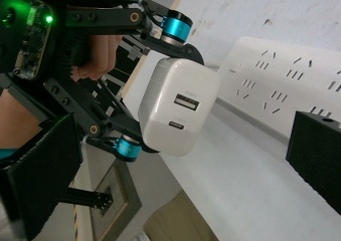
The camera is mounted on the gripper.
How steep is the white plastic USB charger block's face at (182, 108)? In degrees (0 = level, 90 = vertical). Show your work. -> Normal (right, down, forward): x=0.06, y=0.27, z=-0.96
Up: x=-0.72, y=-0.37, z=-0.59
Result: 65°.
